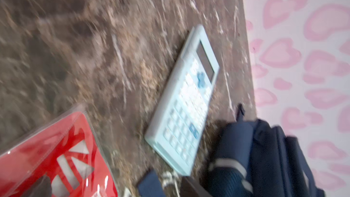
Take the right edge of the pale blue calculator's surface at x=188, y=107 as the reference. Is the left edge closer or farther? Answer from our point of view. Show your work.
Normal (right, down, forward): (0.85, -0.01, -0.52)
Result: closer
